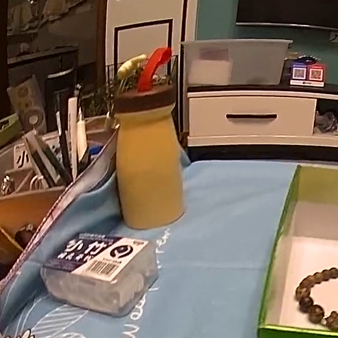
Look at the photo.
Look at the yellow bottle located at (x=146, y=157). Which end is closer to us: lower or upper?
Upper.
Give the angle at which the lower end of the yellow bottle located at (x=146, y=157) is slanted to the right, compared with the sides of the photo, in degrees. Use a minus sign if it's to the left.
2
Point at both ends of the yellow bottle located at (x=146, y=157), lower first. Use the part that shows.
(x=150, y=228) and (x=146, y=87)
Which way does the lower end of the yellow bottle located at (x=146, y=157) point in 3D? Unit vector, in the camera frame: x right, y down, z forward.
(0.05, 0.97, 0.26)
